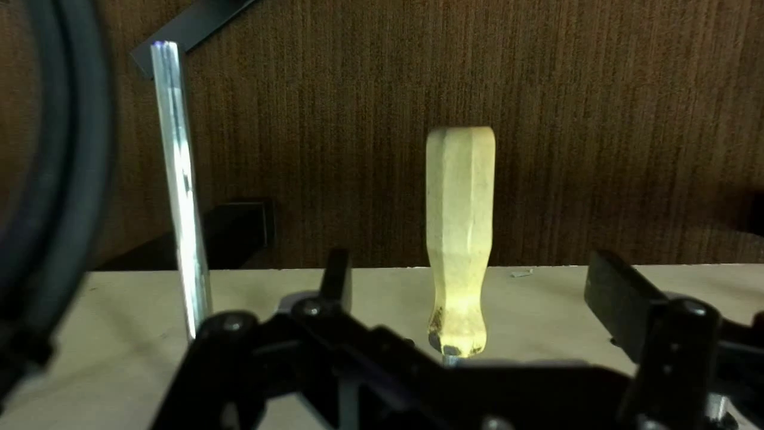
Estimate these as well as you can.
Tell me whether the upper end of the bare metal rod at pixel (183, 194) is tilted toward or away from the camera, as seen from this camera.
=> toward the camera
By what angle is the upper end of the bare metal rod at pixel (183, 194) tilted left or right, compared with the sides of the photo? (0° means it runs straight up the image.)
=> 8° left
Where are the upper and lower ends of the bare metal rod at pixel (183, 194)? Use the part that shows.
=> (162, 41) and (203, 339)
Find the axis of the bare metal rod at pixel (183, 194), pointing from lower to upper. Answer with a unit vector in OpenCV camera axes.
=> (-0.02, -0.97, -0.24)
